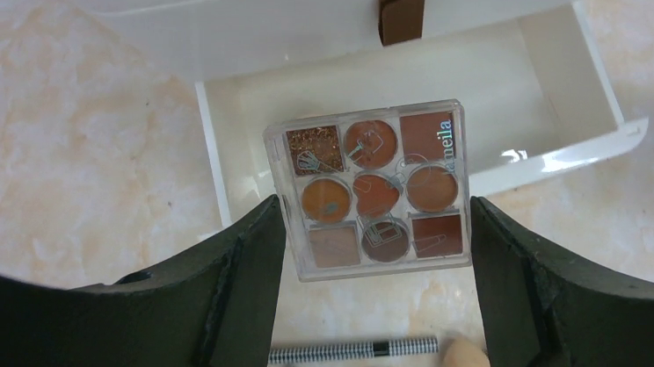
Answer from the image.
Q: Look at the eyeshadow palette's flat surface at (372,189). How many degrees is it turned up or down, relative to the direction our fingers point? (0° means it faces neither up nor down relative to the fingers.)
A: 33° up
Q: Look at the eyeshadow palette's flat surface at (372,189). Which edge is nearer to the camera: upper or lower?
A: the upper edge
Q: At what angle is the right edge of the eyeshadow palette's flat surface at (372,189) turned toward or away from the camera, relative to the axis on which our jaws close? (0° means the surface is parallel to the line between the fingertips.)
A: 1° toward the camera
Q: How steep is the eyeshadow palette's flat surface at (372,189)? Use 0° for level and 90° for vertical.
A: 26°
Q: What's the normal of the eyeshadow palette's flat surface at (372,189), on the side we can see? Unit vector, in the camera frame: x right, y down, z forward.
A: [-0.14, 0.35, -0.93]
